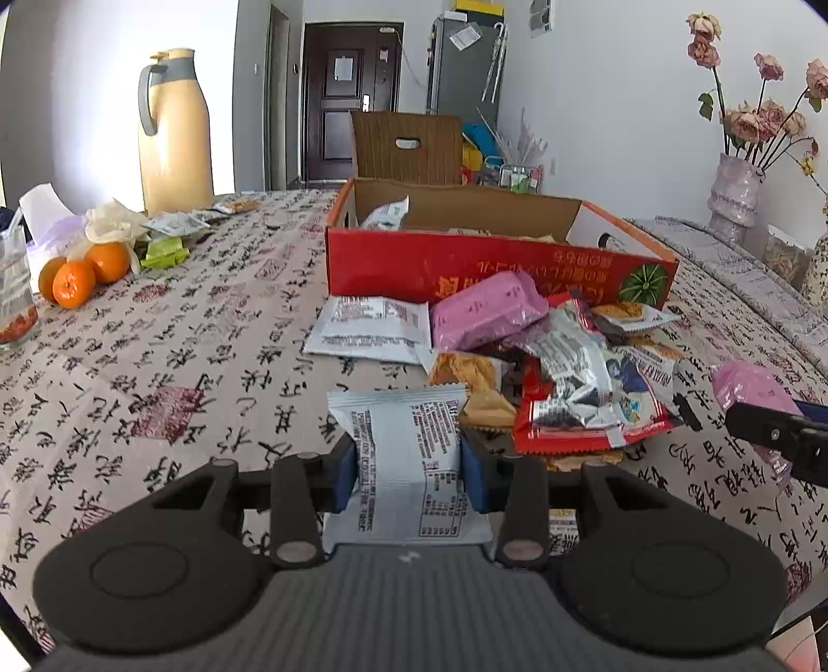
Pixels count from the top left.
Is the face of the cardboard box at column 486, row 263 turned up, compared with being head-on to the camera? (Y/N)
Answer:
N
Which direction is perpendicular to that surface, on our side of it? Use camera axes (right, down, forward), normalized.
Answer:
[0.06, 0.57, -0.82]
